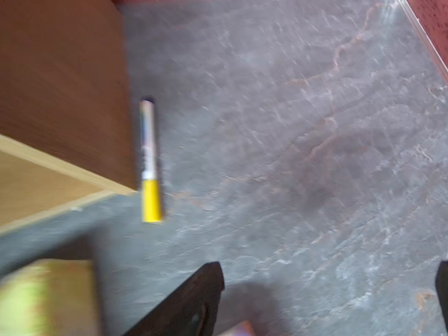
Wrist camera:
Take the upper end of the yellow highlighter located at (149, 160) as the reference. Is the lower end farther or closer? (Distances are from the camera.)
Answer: Closer
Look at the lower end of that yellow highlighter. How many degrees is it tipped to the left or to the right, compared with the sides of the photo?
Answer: To the right by 2 degrees
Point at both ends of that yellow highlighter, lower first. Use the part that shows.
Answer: (151, 223) and (147, 98)
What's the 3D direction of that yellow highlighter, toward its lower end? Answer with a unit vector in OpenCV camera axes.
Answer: x=0.16, y=0.89, z=-0.42
